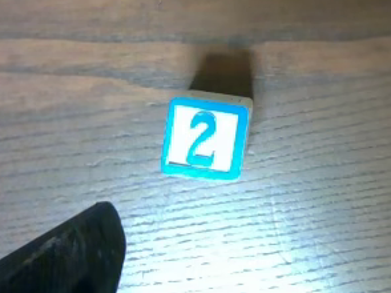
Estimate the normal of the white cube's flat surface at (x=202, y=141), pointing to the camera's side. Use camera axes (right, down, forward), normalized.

(-0.18, 0.21, -0.96)

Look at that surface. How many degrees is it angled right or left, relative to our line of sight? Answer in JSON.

{"direction": "left", "degrees": 10}

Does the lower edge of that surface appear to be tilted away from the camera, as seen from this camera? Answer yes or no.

Yes.

